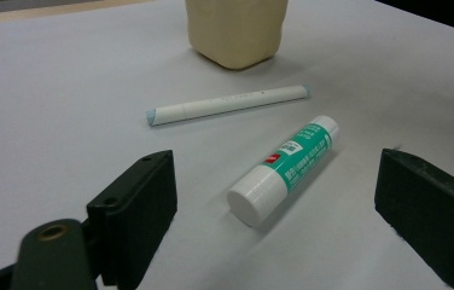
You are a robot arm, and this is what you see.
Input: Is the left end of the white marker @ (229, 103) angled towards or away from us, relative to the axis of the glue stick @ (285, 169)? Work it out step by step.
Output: Ends: left (147, 118); right (309, 89)
Axis, right to left (right, down, forward): (-0.94, 0.22, -0.25)
Other ends: left (235, 216); right (334, 122)
Other axis, right to left: (-0.71, 0.51, -0.49)
Result: away
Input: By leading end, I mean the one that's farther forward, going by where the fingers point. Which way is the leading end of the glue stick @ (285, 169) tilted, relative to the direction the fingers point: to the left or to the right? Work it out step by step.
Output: Ends: right (334, 122); left (235, 216)
Axis, left to right (right, down, forward): (0.71, -0.51, 0.49)
Fingers: (0.10, -0.30, 0.95)
Result: right
